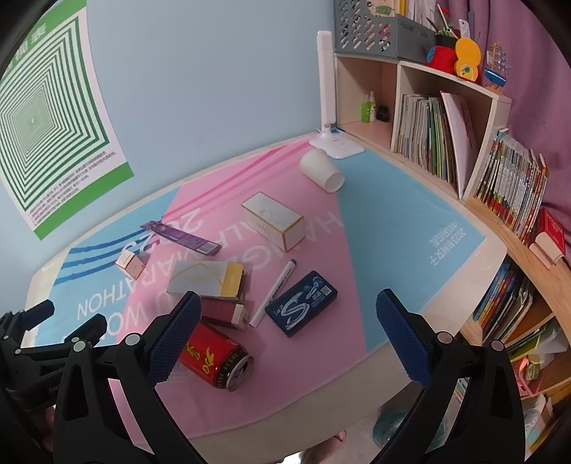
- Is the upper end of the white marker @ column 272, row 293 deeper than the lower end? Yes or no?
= Yes
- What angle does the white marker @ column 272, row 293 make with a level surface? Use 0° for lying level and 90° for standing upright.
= 2°
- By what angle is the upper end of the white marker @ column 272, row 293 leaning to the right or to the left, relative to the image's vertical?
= To the right by 34°
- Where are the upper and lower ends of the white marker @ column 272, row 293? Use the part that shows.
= column 294, row 259 and column 250, row 326
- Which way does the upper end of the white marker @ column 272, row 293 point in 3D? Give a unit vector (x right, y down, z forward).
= (0.51, -0.70, 0.51)
